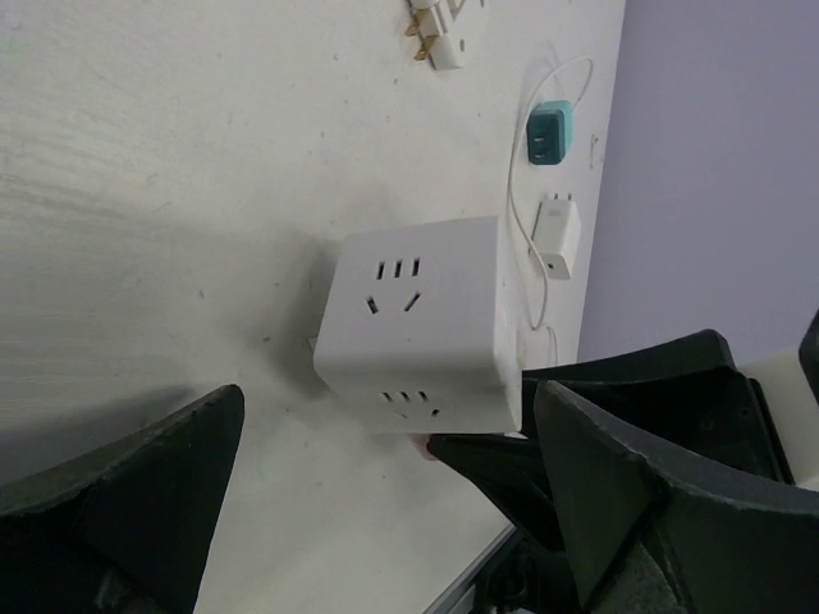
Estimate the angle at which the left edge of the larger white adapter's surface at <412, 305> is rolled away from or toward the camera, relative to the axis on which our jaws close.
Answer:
16° away from the camera.
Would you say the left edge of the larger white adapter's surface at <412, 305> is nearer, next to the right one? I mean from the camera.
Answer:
No.
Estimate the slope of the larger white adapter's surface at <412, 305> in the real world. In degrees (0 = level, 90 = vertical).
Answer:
85°.
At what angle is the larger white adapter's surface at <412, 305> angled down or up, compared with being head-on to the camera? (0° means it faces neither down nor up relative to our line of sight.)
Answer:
34° up.
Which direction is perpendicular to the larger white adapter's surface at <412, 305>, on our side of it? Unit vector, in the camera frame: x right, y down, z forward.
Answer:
x=-0.27, y=-0.53, z=-0.80
